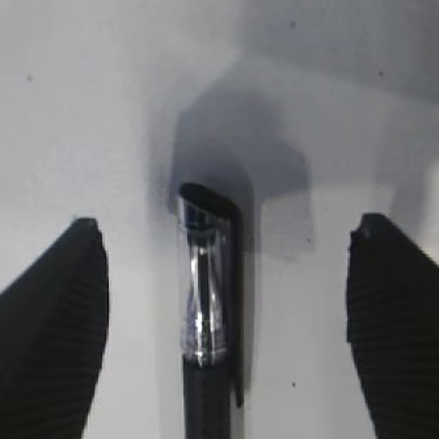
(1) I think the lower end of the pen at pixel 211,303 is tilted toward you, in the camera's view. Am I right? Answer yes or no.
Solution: No
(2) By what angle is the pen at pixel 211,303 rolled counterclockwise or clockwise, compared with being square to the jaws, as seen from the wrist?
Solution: 0°
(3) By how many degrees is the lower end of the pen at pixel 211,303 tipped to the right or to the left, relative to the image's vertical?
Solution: 0°
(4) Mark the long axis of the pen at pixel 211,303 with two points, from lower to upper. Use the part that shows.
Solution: 211,438 and 211,183
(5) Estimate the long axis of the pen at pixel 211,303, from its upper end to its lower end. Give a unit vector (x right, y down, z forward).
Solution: (0.00, 0.93, 0.36)
